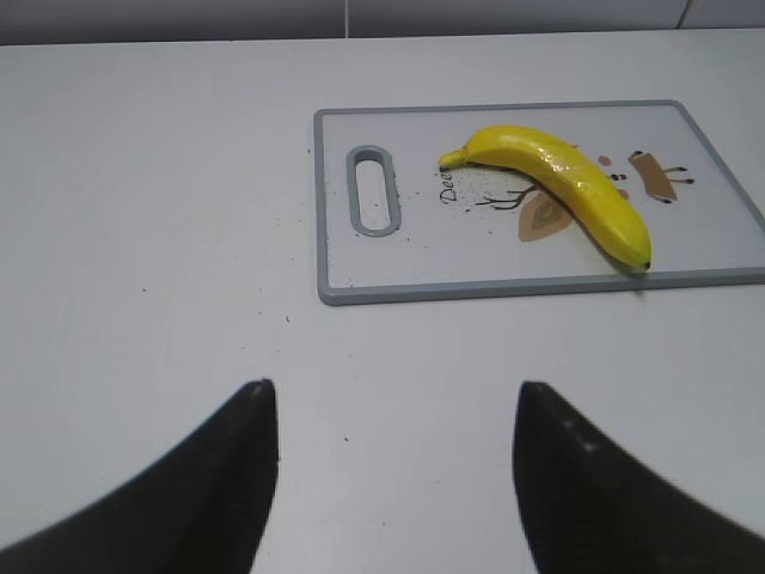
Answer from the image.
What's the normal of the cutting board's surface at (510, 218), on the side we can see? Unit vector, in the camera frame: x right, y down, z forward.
(0.04, -0.62, -0.78)
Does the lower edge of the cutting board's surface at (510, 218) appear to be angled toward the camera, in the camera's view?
Yes.
